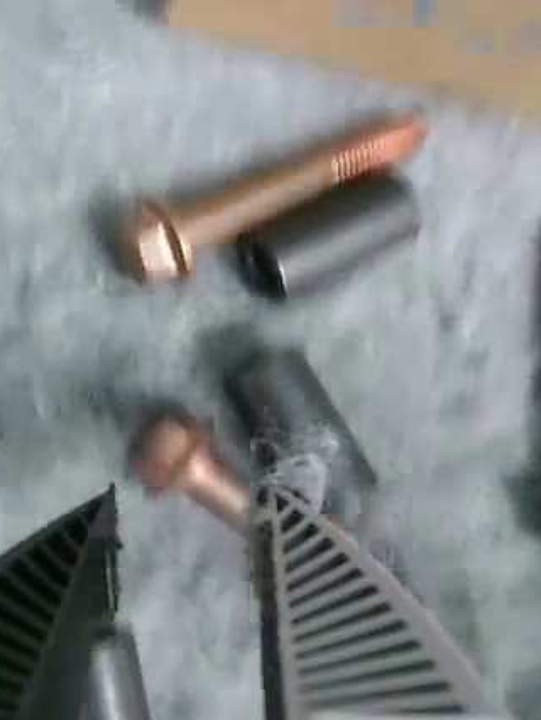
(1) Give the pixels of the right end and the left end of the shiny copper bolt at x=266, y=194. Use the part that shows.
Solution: x=426, y=121 and x=124, y=259
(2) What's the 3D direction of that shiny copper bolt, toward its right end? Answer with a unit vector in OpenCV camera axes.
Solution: x=0.80, y=-0.42, z=0.42
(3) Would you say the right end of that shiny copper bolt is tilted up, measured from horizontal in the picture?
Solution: yes
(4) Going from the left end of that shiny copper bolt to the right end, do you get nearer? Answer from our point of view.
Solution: no
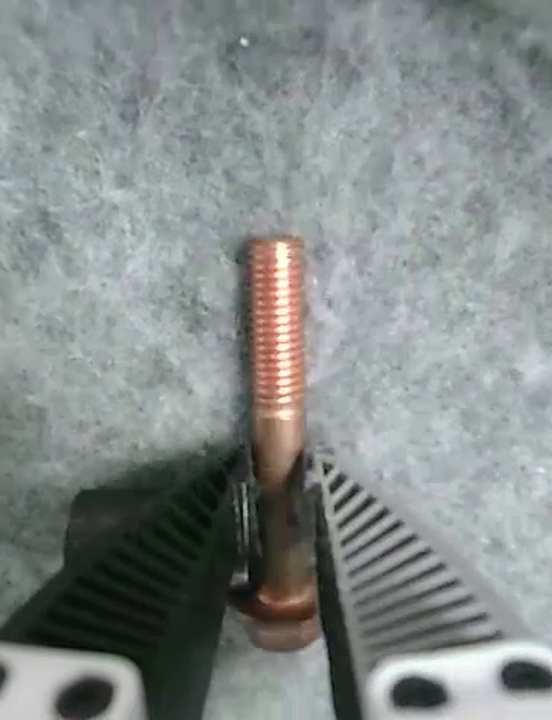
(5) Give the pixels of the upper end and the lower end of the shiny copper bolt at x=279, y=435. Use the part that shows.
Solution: x=272, y=236 and x=285, y=650
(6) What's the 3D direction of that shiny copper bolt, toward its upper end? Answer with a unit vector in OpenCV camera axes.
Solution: x=-0.03, y=-0.97, z=-0.23
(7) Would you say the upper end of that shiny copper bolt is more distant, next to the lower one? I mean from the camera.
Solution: no
